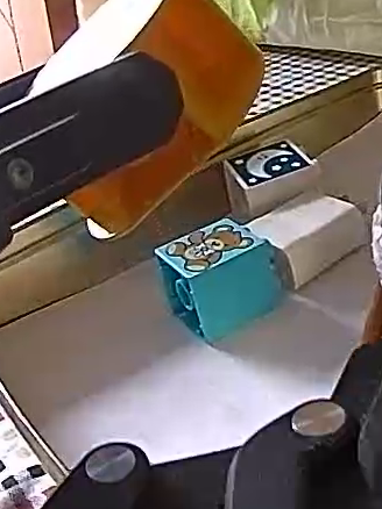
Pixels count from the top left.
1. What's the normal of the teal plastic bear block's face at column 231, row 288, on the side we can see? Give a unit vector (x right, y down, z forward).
x=0.44, y=0.31, z=-0.84
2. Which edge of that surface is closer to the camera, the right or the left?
the left edge
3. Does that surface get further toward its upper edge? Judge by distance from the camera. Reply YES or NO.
NO
